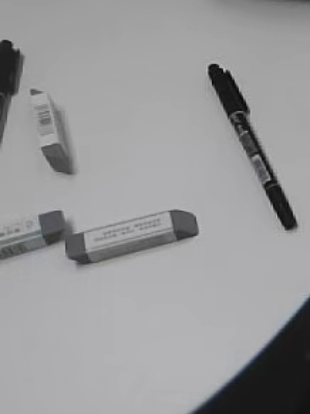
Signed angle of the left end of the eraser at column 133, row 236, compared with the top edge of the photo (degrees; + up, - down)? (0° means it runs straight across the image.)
-15
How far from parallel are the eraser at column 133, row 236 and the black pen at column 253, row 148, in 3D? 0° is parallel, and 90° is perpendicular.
85°
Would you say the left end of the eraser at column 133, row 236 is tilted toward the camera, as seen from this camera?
No
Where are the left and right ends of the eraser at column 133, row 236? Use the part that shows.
column 67, row 254 and column 195, row 219
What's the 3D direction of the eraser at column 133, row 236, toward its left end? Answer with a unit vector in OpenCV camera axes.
[-0.96, 0.27, 0.11]
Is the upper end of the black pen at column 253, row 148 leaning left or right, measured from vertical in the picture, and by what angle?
Left by 24°
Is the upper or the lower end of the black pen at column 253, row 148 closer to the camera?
Lower
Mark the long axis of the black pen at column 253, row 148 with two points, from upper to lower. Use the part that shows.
column 215, row 63 and column 290, row 229
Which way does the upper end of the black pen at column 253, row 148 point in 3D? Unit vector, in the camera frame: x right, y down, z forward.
[-0.23, -0.74, 0.63]
